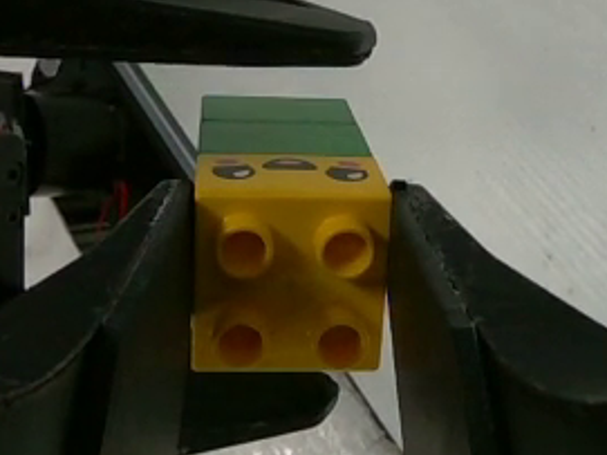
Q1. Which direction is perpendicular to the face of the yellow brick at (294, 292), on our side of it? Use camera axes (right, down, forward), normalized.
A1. x=0.06, y=0.28, z=-0.96

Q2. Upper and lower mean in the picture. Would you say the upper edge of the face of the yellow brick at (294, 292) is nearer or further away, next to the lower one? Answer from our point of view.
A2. nearer

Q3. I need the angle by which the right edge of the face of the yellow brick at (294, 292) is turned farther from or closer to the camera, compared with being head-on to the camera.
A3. farther from the camera by 3°

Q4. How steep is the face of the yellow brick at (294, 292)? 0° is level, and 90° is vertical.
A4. 49°

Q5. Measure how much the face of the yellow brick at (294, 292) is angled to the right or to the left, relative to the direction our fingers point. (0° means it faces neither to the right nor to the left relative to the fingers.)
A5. to the right by 5°

